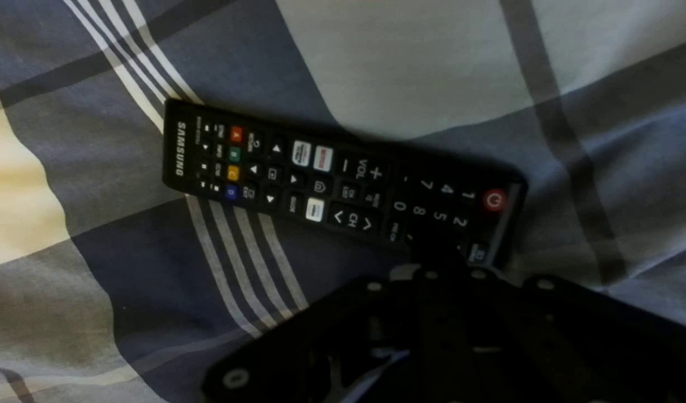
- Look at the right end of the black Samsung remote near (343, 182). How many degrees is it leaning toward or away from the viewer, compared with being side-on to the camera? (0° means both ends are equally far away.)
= toward by 16 deg
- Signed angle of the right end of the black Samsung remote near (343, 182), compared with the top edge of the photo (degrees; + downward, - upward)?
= 11
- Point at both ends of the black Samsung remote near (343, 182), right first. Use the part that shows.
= (520, 216) and (157, 147)
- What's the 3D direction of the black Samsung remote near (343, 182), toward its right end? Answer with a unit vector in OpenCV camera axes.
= [0.96, 0.19, -0.23]
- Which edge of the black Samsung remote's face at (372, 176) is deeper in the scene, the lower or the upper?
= lower
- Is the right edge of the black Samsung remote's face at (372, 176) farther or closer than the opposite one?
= closer
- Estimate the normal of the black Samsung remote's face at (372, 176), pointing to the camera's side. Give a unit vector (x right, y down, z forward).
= [-0.27, 0.27, -0.92]
